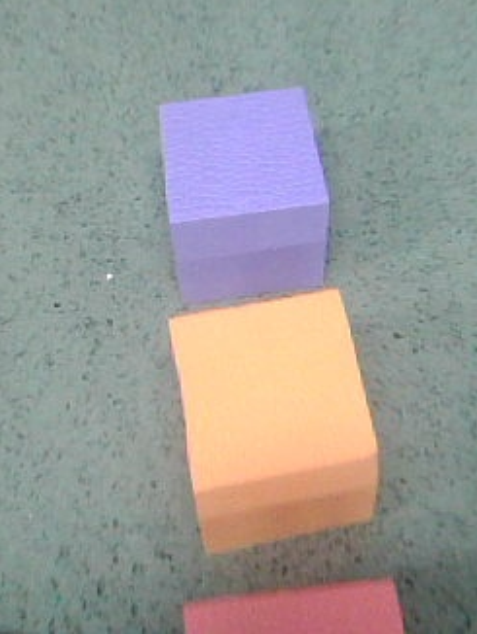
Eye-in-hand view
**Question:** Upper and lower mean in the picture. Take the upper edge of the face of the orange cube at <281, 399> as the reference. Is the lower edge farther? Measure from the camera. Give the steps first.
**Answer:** Normal (right, down, forward): x=-0.04, y=-0.48, z=-0.88
Result: No

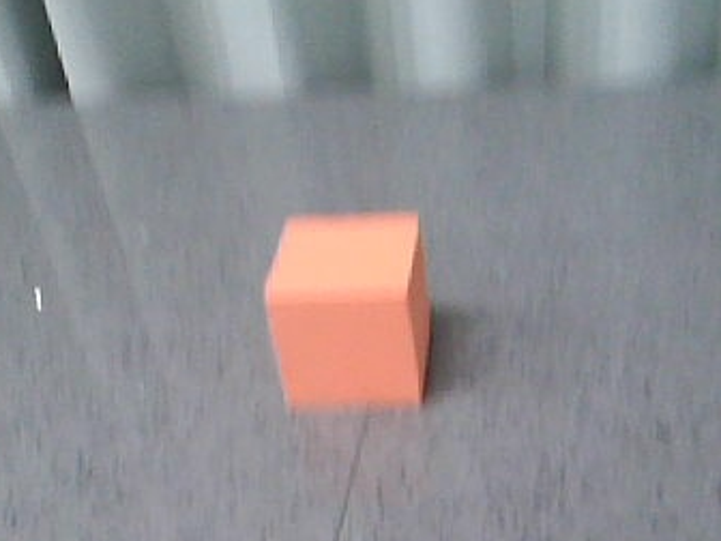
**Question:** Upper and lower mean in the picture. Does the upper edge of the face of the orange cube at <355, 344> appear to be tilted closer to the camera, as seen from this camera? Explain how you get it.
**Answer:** Normal (right, down, forward): x=-0.11, y=0.55, z=-0.83
Result: Yes

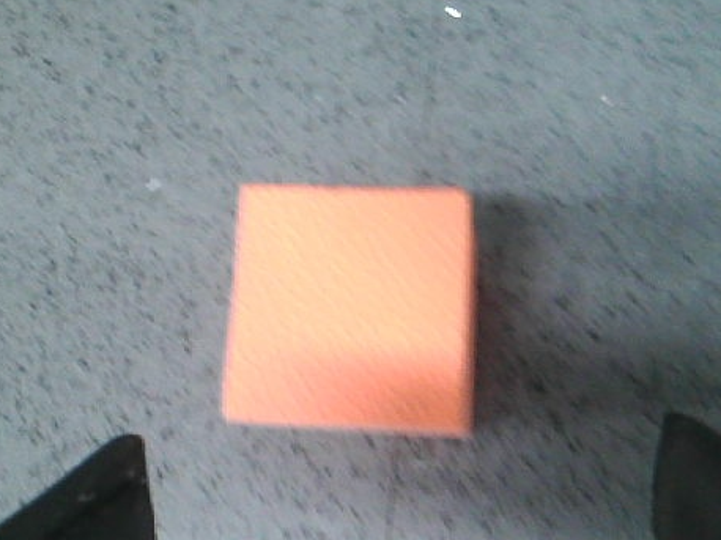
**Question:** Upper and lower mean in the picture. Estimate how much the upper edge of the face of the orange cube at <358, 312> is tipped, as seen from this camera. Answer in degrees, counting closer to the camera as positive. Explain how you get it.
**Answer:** Normal (right, down, forward): x=-0.16, y=-0.23, z=-0.96
Result: -10

